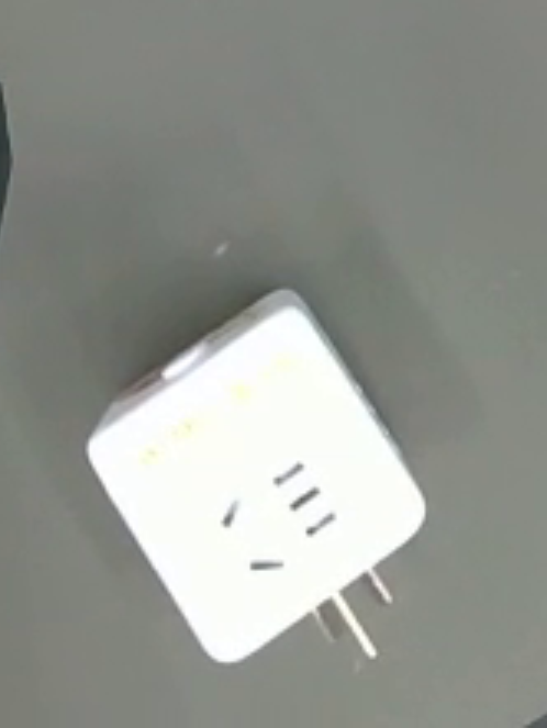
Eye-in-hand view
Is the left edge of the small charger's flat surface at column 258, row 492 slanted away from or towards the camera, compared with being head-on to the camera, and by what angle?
towards the camera by 2 degrees

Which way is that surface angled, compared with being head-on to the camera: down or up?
down

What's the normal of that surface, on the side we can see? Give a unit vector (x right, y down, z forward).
(0.04, 0.17, -0.98)

